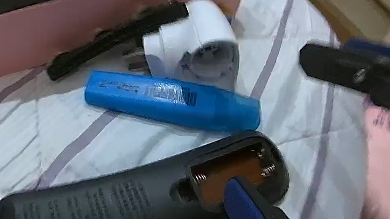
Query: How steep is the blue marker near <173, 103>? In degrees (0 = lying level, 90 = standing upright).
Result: 3°
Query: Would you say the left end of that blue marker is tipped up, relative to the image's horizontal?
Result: yes
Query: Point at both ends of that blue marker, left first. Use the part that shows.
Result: <84, 86> and <260, 120>
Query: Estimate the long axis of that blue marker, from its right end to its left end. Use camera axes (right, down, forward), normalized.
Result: (-0.98, -0.19, -0.12)
